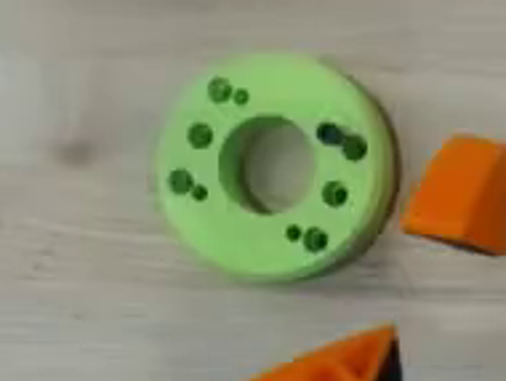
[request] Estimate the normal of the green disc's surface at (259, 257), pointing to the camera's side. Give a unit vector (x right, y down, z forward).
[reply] [-0.40, -0.11, -0.91]
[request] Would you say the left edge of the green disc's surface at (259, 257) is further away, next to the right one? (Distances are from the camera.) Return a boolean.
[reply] true
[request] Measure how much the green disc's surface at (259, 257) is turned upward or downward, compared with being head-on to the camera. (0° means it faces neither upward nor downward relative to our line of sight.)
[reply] up by 3 deg
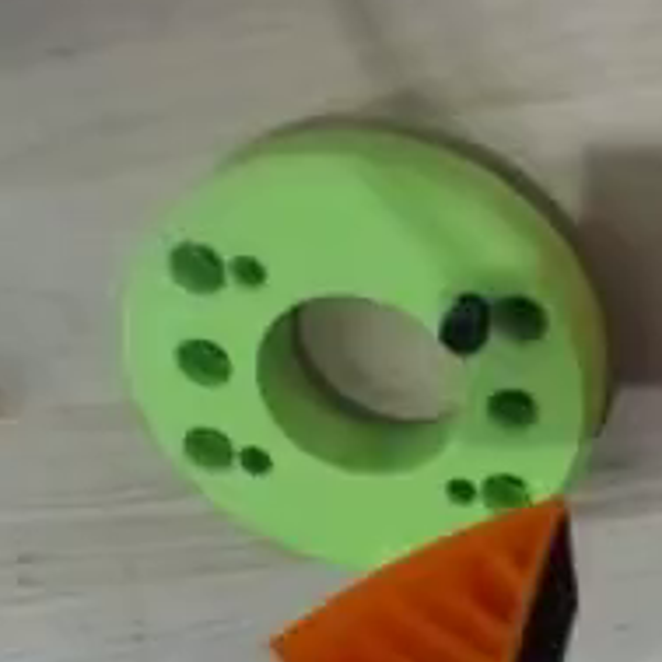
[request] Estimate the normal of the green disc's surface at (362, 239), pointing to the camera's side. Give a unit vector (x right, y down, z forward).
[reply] [-0.30, 0.42, -0.85]
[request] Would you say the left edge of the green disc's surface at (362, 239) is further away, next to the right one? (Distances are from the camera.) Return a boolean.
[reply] true
